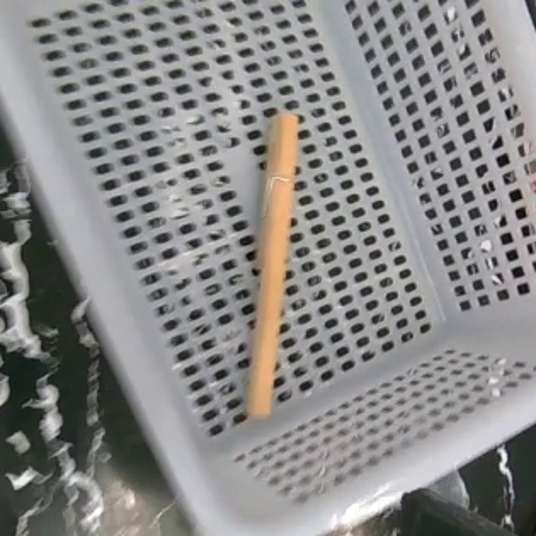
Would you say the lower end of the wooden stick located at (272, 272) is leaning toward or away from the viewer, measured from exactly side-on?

toward

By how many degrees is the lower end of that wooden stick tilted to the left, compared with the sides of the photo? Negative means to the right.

5

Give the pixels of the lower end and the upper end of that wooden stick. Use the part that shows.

(260, 418) and (285, 112)

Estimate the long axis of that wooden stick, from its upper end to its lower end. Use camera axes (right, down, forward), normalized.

[-0.08, 0.98, -0.21]

